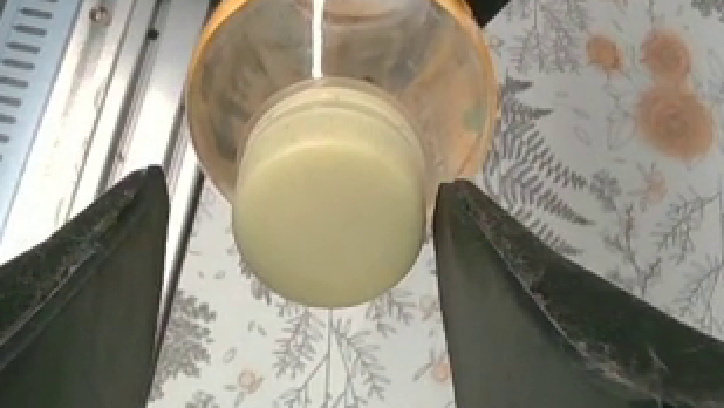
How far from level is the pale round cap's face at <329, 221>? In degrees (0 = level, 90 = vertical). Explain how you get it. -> Normal (right, down, forward): (0.06, 0.42, -0.90)
Up: (0.14, -0.28, -0.95)
Result: 42°.
